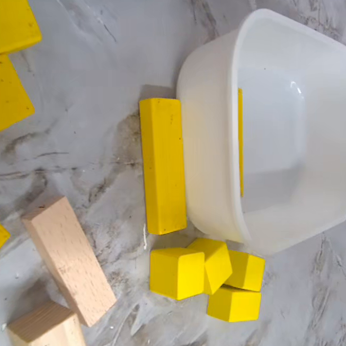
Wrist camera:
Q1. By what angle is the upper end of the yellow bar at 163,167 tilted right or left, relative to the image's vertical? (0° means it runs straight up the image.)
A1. 3 degrees left

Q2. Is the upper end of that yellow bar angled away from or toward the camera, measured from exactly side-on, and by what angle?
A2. 2 degrees toward the camera

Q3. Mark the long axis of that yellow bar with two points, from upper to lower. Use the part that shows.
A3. 159,97 and 166,234

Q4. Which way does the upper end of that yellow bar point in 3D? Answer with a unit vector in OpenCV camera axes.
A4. [-0.05, -1.00, -0.06]

